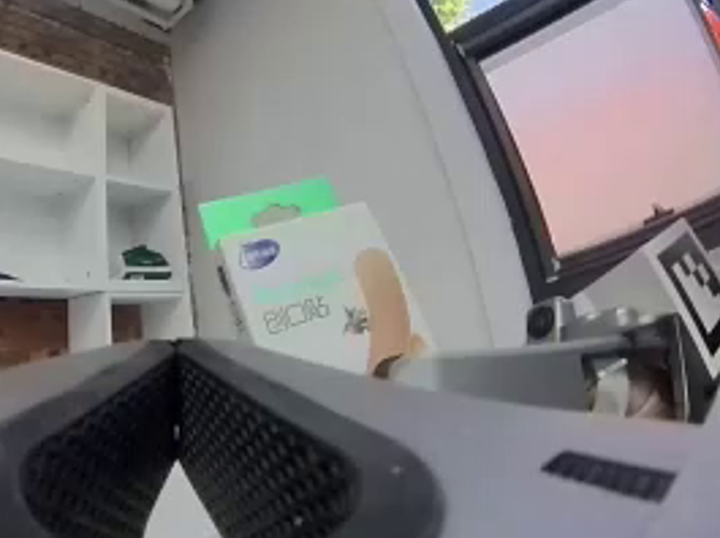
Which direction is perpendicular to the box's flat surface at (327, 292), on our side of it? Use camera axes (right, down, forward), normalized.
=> x=0.46, y=-0.34, z=-0.82
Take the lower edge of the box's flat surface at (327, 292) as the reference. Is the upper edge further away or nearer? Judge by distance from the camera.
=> further away
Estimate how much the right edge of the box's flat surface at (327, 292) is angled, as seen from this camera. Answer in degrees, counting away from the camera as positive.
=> 25
